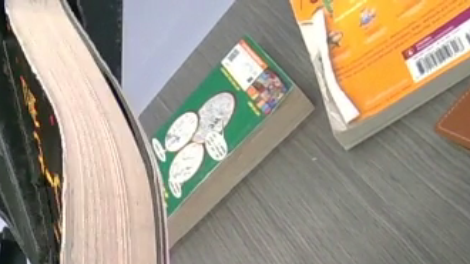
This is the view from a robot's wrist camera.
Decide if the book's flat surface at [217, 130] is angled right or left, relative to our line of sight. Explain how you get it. Normal (right, down, forward): x=-0.62, y=-0.54, z=-0.57
Result: Left.
